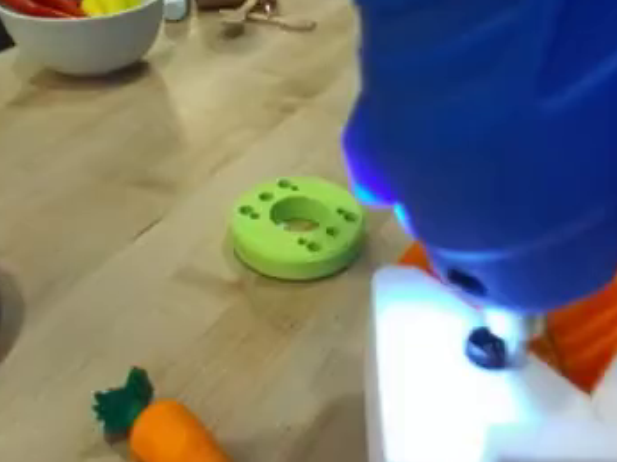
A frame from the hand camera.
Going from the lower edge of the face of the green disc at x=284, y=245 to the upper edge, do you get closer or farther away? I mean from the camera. Farther away.
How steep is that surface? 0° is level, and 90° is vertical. 1 degree.
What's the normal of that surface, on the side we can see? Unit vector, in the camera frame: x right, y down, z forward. x=0.01, y=-0.76, z=-0.65
